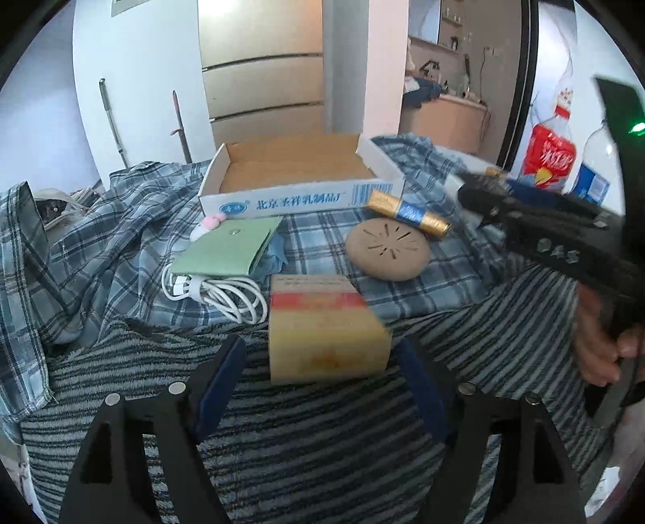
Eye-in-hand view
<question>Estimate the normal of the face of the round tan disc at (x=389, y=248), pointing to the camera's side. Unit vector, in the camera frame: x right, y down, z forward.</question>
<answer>[0.00, -0.73, -0.68]</answer>
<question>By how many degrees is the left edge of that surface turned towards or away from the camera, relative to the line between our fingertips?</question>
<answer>1 deg away</answer>
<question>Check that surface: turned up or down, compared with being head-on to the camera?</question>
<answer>up</answer>
